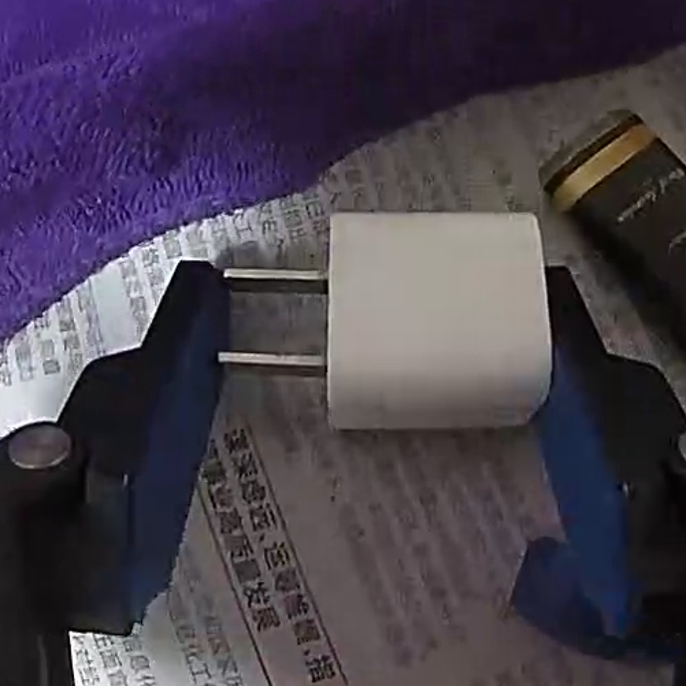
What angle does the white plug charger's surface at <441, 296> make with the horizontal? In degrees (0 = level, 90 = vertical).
7 degrees.
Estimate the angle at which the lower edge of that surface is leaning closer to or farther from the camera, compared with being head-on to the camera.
Closer by 11 degrees.
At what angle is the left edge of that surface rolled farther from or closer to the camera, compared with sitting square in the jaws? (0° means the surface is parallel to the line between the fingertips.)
Farther by 1 degree.
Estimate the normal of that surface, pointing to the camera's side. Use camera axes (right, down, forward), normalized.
x=-0.04, y=-0.14, z=-0.99
